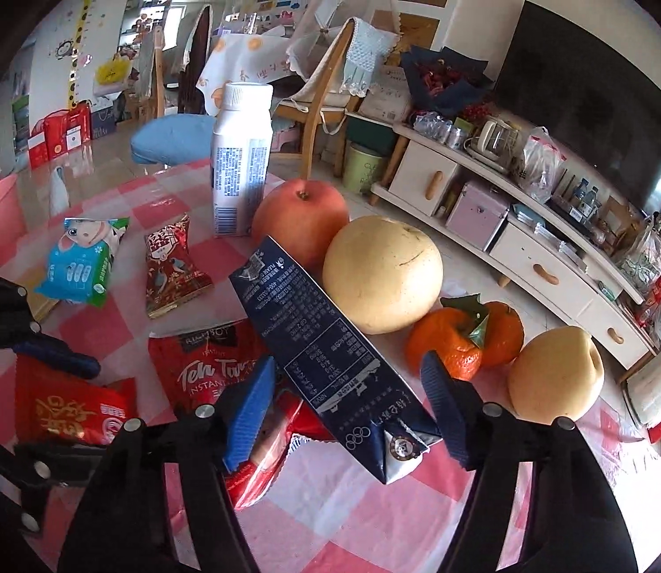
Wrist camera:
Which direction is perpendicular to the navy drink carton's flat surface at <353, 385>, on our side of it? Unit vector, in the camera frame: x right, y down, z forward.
(-0.30, -0.37, -0.88)
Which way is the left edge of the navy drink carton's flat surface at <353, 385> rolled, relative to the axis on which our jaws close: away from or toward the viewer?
away
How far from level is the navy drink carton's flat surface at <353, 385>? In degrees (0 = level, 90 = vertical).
37°
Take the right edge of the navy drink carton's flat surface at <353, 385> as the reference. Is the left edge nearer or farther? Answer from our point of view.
farther
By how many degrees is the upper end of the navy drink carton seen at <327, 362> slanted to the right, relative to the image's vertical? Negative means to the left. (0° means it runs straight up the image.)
-39
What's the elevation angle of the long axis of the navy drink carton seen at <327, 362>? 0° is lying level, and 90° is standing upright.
1°
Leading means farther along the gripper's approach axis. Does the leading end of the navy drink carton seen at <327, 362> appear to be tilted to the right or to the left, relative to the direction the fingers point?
left
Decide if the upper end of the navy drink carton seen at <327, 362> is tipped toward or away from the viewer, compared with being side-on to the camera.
away
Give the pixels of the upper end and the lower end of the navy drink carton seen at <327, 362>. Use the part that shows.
<246, 250> and <418, 466>
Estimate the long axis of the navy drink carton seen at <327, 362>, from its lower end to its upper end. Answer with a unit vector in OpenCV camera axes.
(-0.59, -0.66, 0.46)
